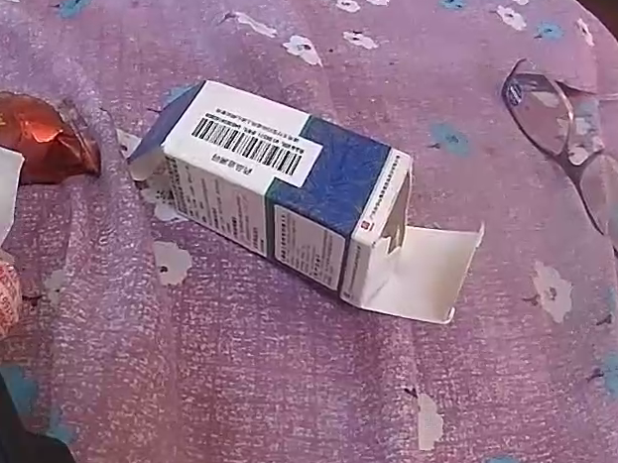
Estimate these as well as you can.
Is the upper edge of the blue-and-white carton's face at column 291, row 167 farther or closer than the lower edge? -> Farther.
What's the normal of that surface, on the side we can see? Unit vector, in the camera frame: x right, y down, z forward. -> x=0.02, y=-0.55, z=-0.84
